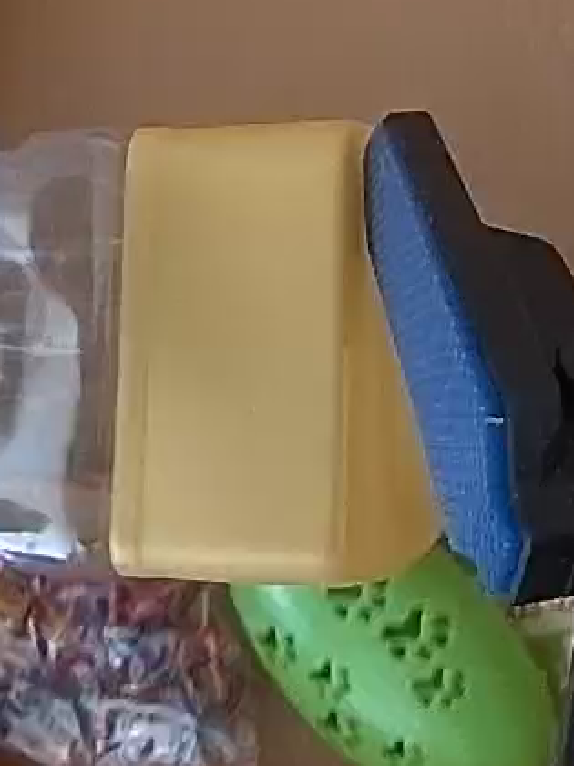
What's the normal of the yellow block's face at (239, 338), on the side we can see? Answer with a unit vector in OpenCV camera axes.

x=-0.31, y=-0.07, z=-0.95

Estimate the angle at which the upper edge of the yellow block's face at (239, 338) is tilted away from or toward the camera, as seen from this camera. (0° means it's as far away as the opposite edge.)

7 degrees away from the camera

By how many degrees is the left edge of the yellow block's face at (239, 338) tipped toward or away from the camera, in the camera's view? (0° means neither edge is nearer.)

20 degrees away from the camera

